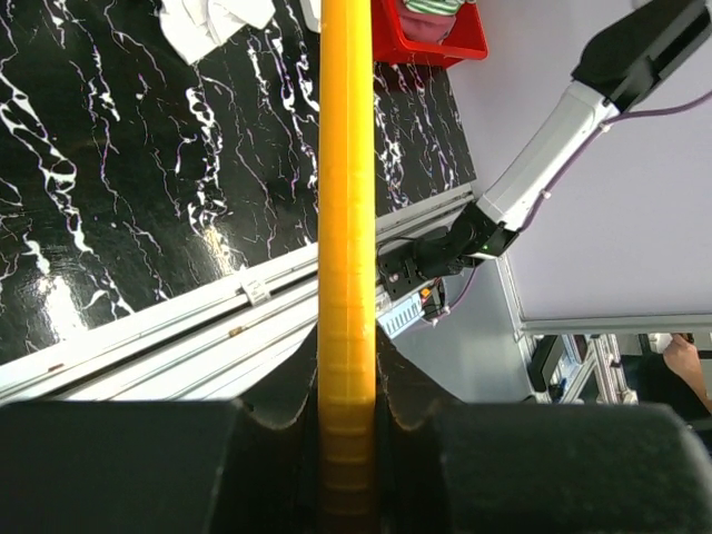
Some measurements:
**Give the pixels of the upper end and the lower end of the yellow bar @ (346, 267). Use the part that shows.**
(345, 0) and (347, 532)

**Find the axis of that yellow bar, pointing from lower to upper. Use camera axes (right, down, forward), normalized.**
x=0.00, y=-1.00, z=0.07

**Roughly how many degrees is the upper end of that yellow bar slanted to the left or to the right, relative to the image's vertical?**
0°

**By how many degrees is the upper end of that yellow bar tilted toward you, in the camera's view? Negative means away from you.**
-6

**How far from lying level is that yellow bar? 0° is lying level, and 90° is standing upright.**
4°

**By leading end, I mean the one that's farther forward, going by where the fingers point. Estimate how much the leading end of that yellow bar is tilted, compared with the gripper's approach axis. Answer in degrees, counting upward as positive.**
37

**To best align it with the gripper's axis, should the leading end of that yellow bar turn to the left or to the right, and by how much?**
Turn it 1° right

